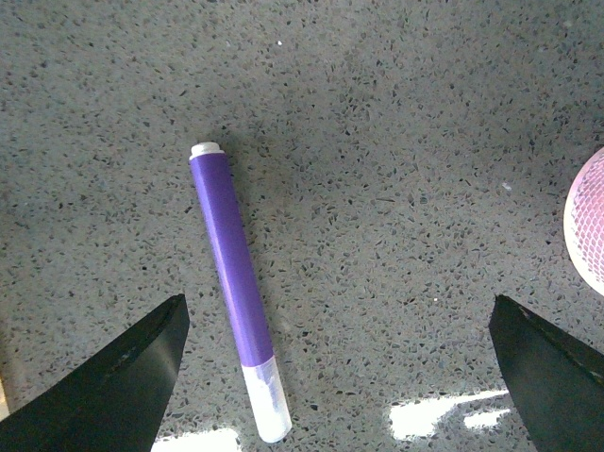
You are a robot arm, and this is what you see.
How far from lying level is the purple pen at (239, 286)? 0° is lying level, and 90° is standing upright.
1 degree

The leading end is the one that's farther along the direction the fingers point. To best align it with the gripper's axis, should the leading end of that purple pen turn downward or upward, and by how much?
turn it down by 63 degrees

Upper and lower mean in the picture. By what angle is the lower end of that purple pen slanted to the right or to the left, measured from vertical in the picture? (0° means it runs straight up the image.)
right by 14 degrees

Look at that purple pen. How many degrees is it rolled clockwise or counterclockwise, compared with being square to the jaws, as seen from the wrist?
CCW by 16 degrees

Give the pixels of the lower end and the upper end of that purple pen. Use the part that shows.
(277, 441) and (204, 142)

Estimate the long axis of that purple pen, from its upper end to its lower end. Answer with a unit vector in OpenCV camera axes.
(0.22, 0.97, 0.04)

